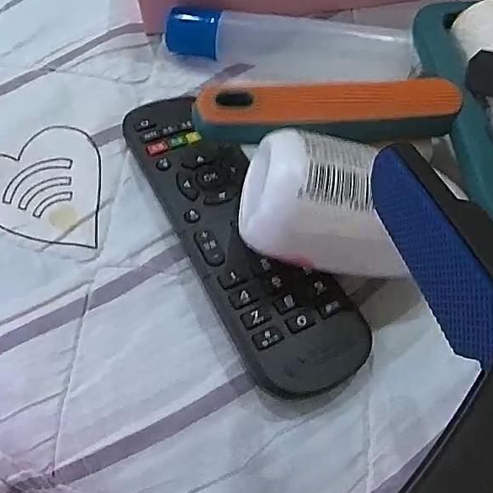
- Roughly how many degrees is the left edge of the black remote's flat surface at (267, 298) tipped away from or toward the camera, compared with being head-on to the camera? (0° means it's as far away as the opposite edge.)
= Toward the camera by 5 deg
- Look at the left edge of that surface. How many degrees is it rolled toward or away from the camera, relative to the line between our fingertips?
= Away from the camera by 6 deg
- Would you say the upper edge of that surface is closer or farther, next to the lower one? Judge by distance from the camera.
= Farther
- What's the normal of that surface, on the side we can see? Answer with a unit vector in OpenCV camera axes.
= x=0.05, y=-0.45, z=-0.89
